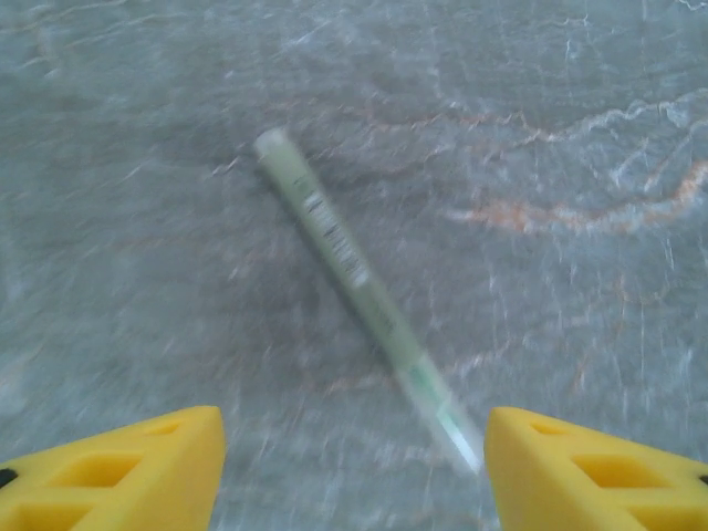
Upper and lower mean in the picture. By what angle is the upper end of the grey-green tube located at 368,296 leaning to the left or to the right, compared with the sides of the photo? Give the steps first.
Ends: upper 264,132; lower 479,471
Result: 32° left.
